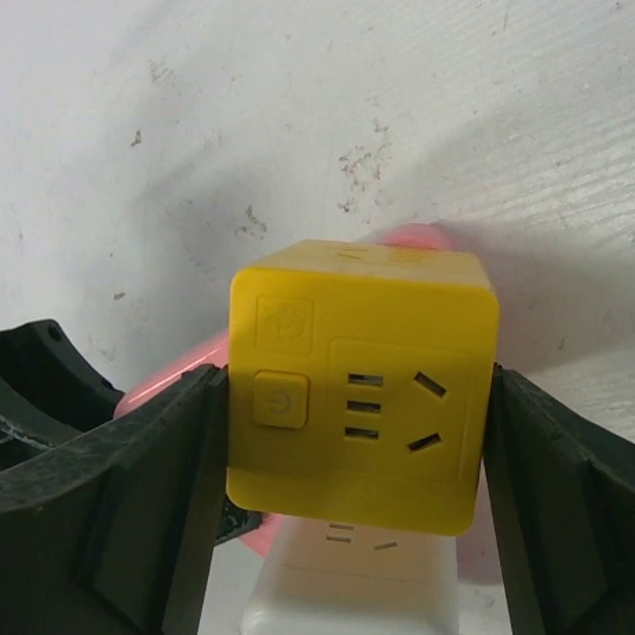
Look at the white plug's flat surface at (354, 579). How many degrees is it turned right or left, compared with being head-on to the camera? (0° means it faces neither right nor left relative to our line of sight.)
Right by 5 degrees.

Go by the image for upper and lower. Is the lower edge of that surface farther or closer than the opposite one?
Closer.

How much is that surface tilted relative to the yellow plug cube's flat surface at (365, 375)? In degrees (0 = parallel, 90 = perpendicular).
80 degrees.

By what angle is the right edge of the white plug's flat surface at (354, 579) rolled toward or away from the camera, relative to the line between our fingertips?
Away by 4 degrees.

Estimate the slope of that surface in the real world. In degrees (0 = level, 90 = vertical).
86 degrees.

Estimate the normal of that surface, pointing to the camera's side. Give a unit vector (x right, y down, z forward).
(0.04, -0.94, -0.35)

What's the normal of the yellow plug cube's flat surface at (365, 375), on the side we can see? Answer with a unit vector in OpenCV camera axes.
(-0.24, 0.16, -0.96)

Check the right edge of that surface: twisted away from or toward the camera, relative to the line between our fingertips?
Toward.

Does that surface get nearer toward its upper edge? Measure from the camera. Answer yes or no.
Yes.

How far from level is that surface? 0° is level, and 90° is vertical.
28 degrees.

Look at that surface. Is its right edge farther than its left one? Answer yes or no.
No.

